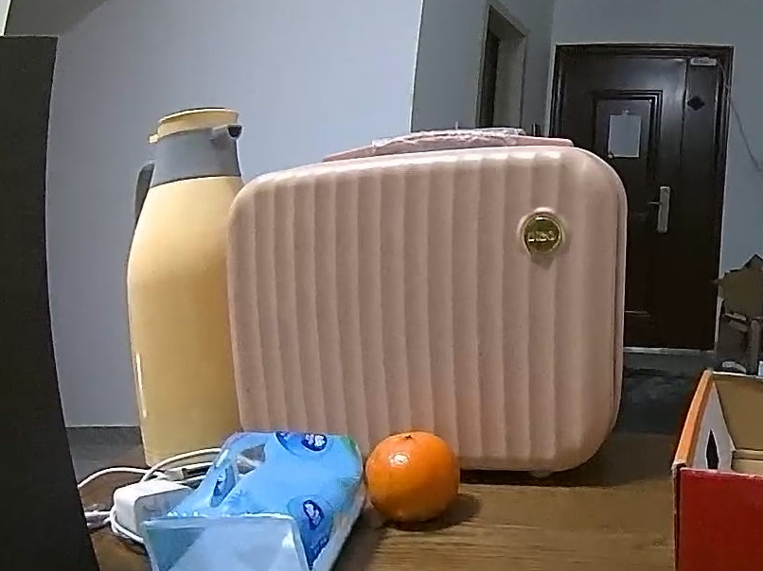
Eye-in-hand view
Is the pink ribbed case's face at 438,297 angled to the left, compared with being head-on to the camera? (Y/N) Y
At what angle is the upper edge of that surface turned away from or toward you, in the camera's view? Toward me by 7 deg.
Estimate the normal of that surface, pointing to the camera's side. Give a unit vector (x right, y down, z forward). (-0.39, 0.09, -0.92)
